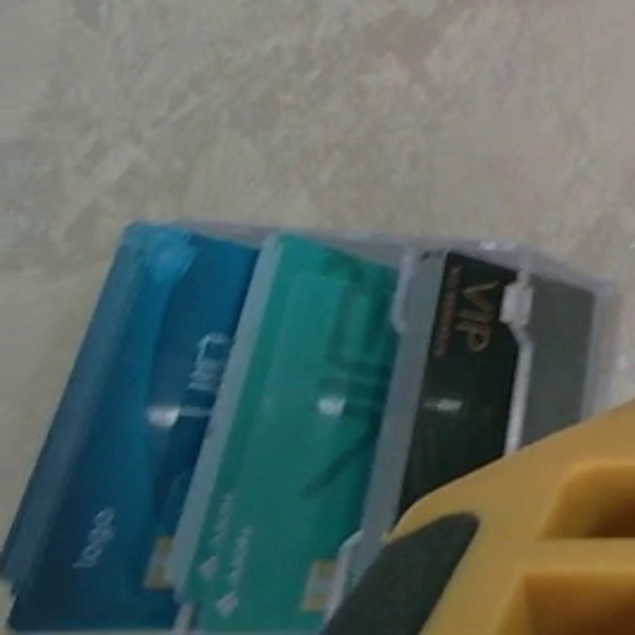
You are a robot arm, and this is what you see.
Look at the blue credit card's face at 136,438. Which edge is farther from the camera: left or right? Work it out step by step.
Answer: Normal (right, down, forward): [0.32, -0.16, -0.93]
Result: the right edge
